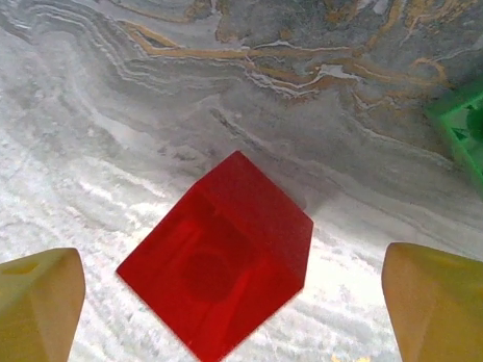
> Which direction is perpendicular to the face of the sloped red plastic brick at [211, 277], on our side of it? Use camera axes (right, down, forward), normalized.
x=-0.21, y=0.14, z=-0.97
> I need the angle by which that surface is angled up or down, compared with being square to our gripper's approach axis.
up by 27 deg
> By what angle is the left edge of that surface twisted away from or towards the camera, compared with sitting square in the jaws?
away from the camera by 13 deg
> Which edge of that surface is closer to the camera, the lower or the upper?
the upper edge
